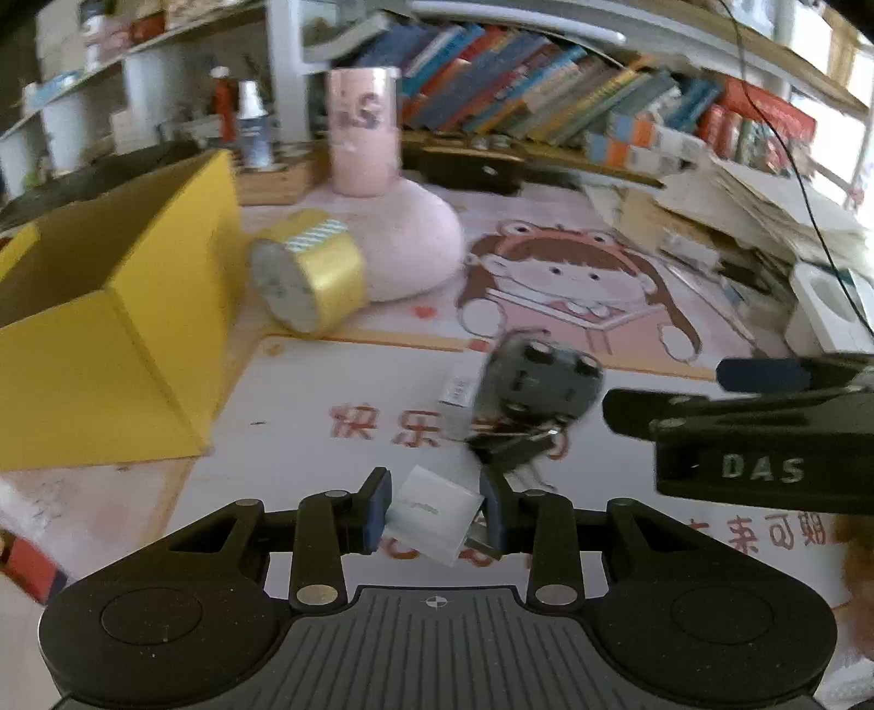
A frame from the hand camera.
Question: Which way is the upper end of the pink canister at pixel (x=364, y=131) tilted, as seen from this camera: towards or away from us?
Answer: towards

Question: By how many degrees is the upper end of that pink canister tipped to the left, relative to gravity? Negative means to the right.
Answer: -1

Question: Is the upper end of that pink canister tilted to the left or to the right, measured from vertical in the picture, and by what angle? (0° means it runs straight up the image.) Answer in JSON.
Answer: {"direction": "left", "degrees": 2}

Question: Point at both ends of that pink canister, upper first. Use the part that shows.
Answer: (x=363, y=66) and (x=367, y=196)

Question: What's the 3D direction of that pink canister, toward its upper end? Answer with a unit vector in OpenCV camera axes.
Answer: [0.03, -0.74, -0.67]

